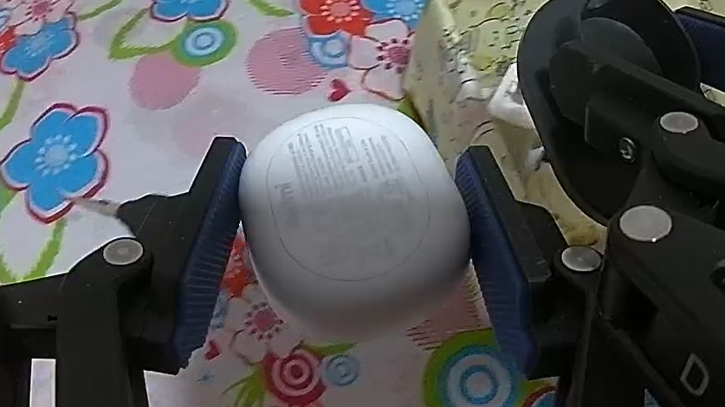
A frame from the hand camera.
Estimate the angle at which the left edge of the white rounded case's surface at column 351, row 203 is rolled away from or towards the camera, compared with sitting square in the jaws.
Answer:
away from the camera by 5°
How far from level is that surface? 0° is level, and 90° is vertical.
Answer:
5°
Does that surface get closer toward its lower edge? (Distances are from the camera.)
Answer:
yes
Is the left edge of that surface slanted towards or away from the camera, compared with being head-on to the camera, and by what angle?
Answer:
away from the camera by 4°
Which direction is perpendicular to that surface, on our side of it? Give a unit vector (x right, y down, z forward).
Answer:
(-0.04, -0.41, -0.91)
